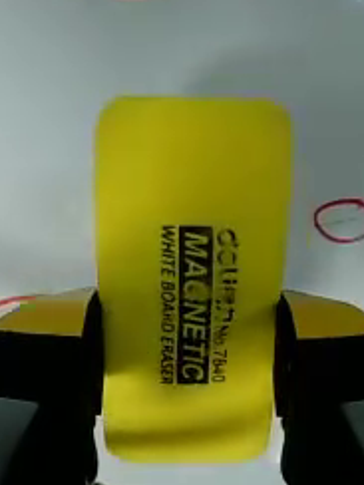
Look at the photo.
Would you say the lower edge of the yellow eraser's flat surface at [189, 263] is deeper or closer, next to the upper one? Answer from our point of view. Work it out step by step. Normal (right, down, forward): (0.02, 0.21, -0.98)
Result: Deeper.
